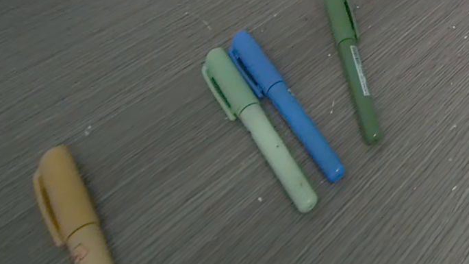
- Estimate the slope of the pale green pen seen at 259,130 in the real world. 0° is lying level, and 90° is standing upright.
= 1 deg.
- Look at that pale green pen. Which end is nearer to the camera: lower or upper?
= Lower.
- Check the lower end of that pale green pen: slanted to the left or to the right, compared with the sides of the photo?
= Right.
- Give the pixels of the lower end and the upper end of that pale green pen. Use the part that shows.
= 313,207 and 205,53
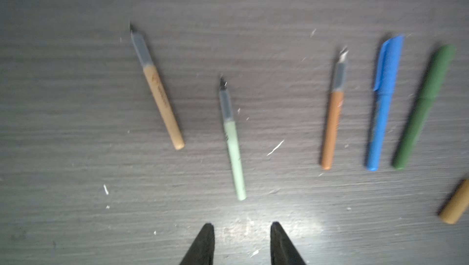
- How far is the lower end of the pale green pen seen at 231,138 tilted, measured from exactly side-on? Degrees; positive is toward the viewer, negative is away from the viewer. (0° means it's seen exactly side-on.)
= -5
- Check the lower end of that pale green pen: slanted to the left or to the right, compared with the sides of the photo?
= Right.
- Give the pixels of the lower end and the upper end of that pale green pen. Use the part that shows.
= 242,200 and 220,76
